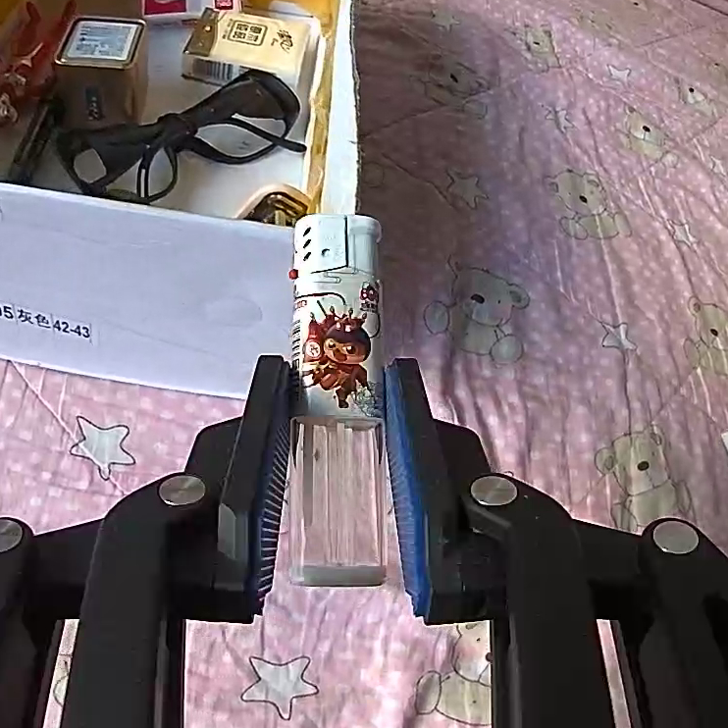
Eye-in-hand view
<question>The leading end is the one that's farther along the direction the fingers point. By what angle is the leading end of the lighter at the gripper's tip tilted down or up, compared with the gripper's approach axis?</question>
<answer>up by 43°</answer>
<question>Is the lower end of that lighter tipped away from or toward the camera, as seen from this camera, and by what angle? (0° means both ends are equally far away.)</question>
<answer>toward by 16°</answer>
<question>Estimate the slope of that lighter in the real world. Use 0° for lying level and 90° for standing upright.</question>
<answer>6°</answer>
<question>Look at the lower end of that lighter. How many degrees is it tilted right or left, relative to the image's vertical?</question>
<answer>0°</answer>
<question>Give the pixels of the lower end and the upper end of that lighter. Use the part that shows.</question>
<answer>(x=336, y=585) and (x=337, y=215)</answer>
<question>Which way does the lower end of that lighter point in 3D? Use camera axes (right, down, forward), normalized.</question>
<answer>(0.02, 0.95, -0.31)</answer>
